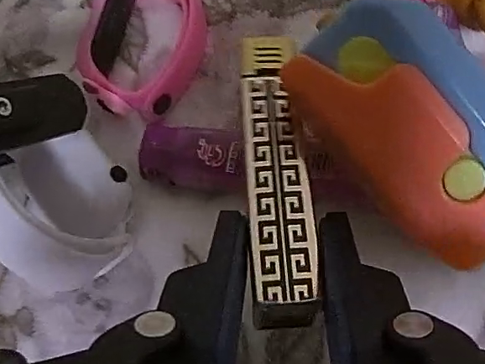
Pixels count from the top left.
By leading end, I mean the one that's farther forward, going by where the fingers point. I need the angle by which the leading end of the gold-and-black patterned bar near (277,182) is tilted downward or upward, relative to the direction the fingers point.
Up by 38 degrees.
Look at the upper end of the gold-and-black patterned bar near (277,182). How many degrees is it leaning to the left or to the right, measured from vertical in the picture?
Left by 8 degrees.
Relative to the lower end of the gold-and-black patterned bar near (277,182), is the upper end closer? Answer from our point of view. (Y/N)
N
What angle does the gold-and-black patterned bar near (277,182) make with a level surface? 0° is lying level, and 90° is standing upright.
7 degrees.
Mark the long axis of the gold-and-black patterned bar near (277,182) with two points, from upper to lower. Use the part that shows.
(258,37) and (297,326)
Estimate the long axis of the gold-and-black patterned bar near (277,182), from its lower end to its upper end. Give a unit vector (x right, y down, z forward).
[-0.08, -0.89, 0.45]
